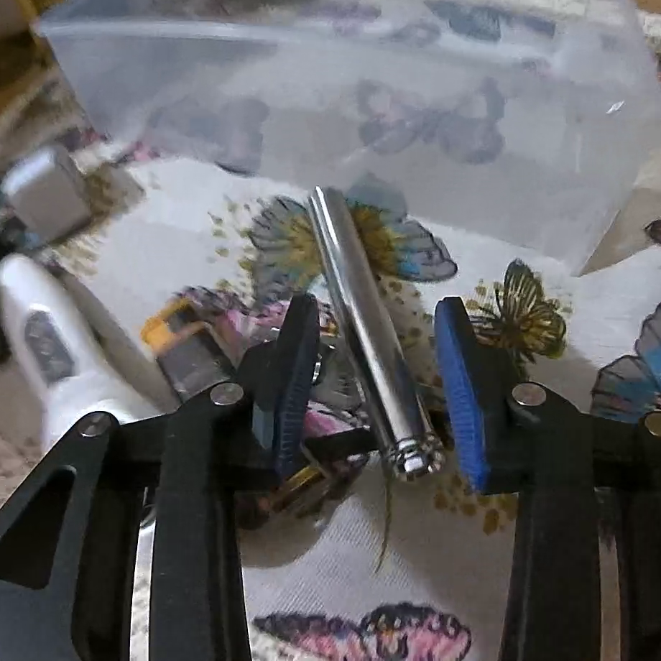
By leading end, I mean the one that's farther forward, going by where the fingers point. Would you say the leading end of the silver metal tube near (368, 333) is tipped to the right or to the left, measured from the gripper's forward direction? Left.
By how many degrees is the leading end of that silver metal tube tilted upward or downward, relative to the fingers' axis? 30 degrees up.
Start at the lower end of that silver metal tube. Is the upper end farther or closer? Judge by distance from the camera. Farther.
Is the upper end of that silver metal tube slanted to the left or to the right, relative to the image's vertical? Left.
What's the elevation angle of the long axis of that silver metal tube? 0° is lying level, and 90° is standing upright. 4 degrees.
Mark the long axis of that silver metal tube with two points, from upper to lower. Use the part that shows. (321, 185) and (418, 478)
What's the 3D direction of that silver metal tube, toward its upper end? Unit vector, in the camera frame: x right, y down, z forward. (-0.22, -0.85, 0.48)
